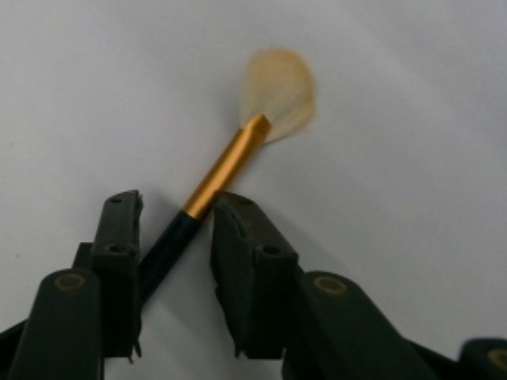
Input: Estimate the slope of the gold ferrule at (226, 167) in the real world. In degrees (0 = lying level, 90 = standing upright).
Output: 4 deg
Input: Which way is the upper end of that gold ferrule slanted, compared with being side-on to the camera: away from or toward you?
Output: away
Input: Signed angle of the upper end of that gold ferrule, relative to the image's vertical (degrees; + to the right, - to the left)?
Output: 38
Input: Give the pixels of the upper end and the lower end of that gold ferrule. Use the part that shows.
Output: (265, 117) and (189, 215)
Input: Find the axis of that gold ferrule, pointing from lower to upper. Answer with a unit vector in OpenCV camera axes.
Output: [0.60, -0.79, 0.16]
